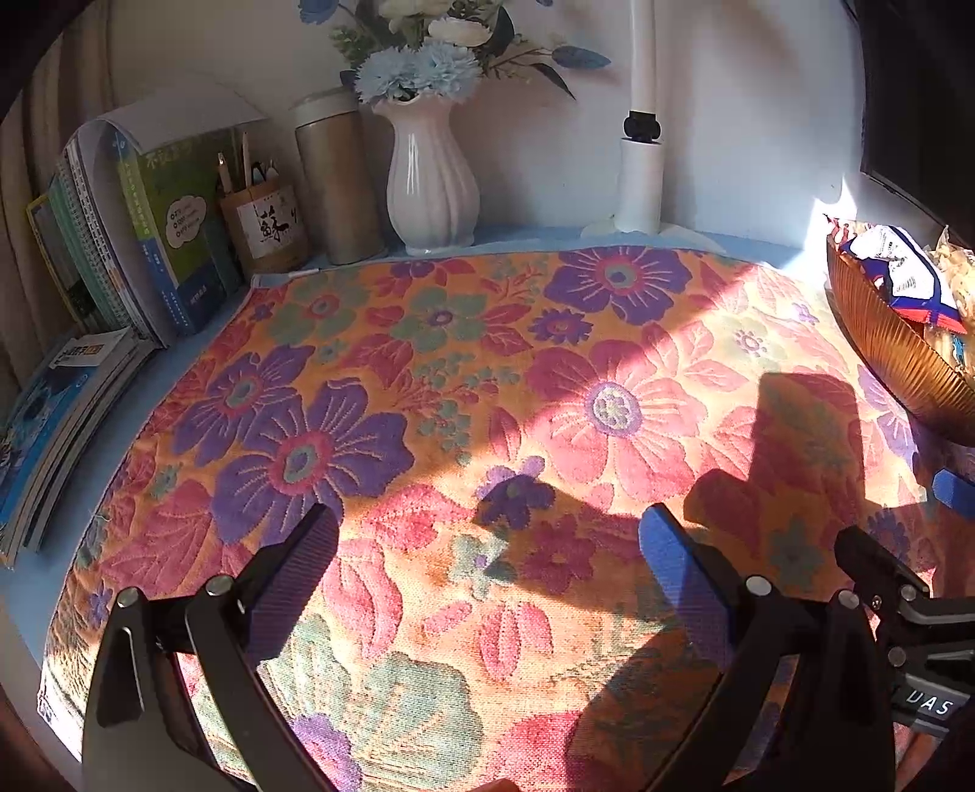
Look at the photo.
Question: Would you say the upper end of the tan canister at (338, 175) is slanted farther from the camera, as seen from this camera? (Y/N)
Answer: N

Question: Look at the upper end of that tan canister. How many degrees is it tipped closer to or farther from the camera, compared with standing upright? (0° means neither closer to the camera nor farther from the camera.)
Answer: Closer to the camera by 2°

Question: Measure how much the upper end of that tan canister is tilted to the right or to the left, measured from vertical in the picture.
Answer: To the left by 14°

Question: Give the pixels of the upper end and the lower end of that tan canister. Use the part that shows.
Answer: (319, 90) and (361, 260)

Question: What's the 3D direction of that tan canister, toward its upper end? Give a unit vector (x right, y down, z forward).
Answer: [-0.09, -0.69, -0.72]

